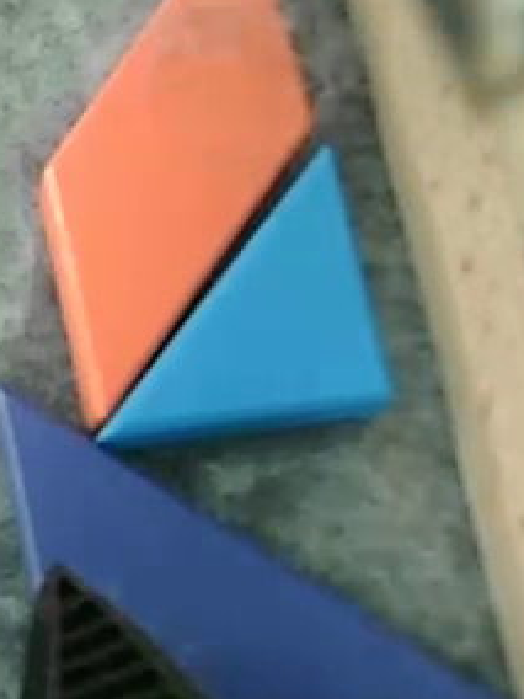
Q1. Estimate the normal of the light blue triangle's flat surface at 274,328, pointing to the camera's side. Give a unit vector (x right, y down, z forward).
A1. [0.16, -0.32, -0.93]

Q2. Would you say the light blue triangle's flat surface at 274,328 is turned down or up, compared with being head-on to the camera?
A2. Up.

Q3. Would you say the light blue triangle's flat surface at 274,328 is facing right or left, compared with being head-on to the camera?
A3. Right.

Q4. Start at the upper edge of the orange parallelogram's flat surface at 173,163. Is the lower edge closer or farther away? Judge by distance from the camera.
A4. Closer.

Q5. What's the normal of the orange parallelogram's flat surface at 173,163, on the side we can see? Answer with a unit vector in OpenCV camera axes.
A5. [0.14, -0.31, -0.94]

